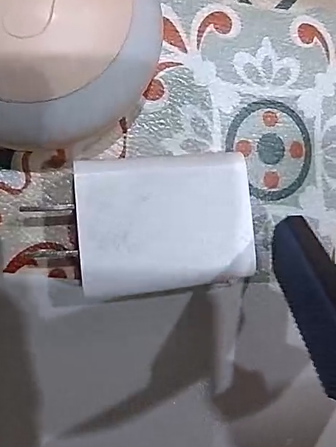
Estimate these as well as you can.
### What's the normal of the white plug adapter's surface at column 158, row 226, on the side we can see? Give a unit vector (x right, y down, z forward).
x=0.19, y=0.04, z=-0.98

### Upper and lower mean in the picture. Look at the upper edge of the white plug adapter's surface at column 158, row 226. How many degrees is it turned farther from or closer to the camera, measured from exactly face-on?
closer to the camera by 2 degrees

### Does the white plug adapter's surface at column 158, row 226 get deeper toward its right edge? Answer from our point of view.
yes

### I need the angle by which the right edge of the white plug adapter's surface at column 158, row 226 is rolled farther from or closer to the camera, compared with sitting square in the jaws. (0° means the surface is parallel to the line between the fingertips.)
farther from the camera by 6 degrees

